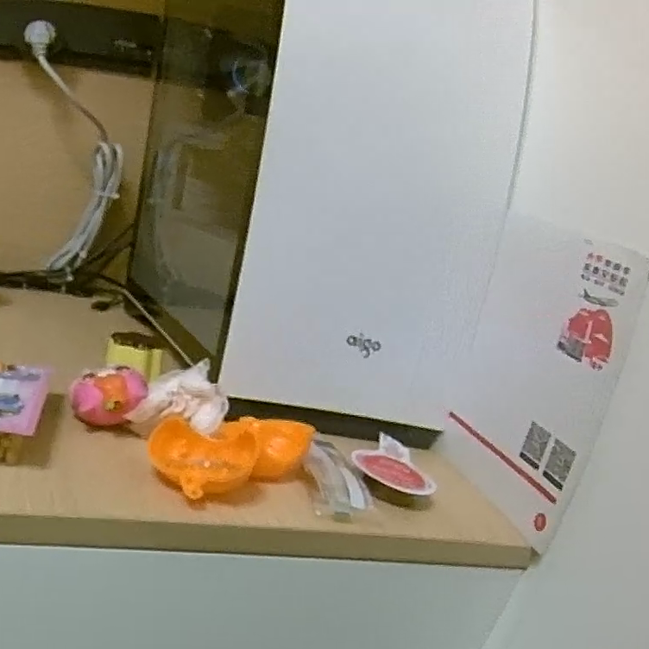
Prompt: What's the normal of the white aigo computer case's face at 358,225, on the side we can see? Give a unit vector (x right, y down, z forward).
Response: [0.43, 0.26, -0.86]

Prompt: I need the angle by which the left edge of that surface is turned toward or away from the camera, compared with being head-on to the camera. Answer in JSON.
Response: {"direction": "toward", "degrees": 29}

